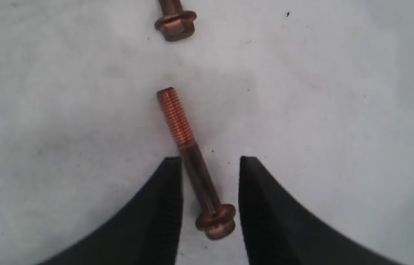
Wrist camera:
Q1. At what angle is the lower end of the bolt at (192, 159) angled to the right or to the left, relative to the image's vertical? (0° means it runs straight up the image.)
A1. 22 deg right

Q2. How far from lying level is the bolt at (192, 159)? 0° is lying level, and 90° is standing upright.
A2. 4 deg

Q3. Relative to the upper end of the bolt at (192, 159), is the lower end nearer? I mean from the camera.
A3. no

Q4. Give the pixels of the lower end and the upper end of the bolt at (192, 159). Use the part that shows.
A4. (223, 237) and (164, 89)

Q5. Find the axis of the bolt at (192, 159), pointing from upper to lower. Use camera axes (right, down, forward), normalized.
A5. (0.37, 0.92, 0.15)

